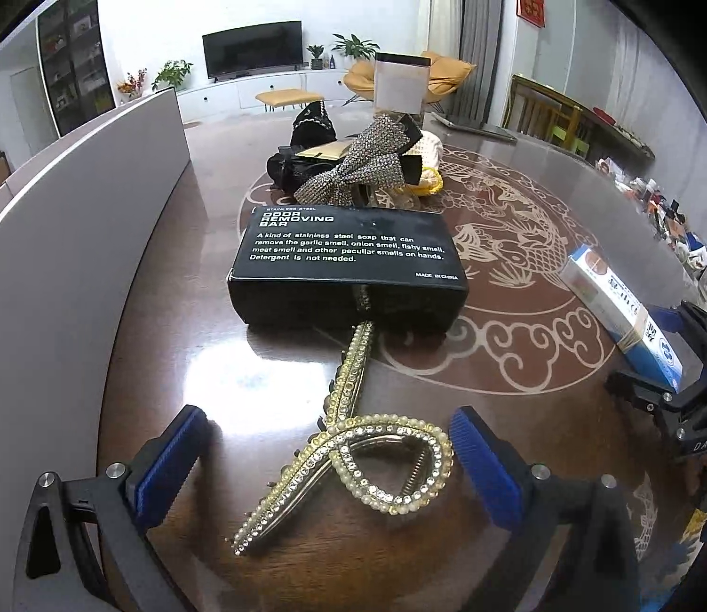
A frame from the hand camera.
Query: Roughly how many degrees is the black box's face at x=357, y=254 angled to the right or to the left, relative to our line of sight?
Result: 6° to the right
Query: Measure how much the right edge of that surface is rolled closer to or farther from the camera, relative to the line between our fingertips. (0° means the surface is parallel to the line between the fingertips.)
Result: 2° closer to the camera
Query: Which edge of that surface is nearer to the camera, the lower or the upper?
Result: The lower edge
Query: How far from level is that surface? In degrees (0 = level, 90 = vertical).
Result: 1°
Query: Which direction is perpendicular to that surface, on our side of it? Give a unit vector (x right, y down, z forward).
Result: (0.07, -0.61, -0.79)
